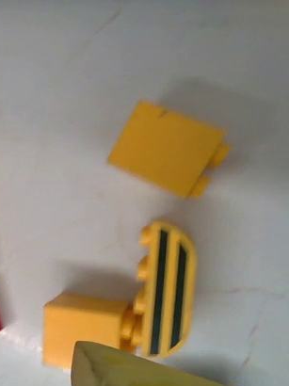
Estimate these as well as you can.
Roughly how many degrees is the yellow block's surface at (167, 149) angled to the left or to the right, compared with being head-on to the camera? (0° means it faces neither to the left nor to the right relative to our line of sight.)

Left by 3 degrees

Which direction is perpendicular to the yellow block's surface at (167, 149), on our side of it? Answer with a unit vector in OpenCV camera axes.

[-0.09, -0.04, -0.99]

